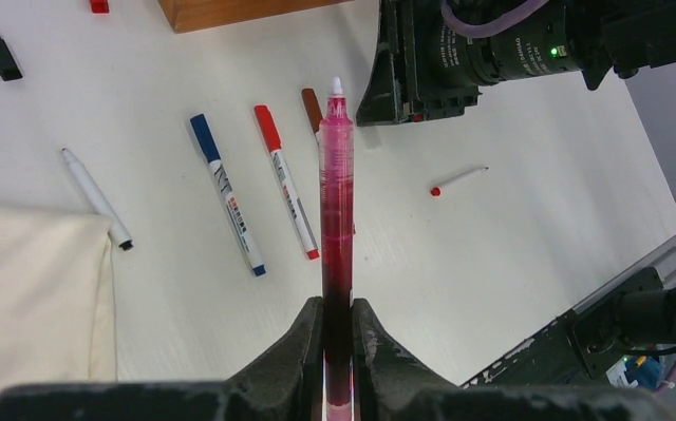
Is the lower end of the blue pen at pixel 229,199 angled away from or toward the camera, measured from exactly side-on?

Toward the camera.

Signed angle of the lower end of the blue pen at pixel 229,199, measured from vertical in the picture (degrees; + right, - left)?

22

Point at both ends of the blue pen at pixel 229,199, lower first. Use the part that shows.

260,275 and 195,116

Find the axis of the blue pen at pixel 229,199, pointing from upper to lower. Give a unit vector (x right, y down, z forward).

x=0.38, y=0.92, z=-0.10

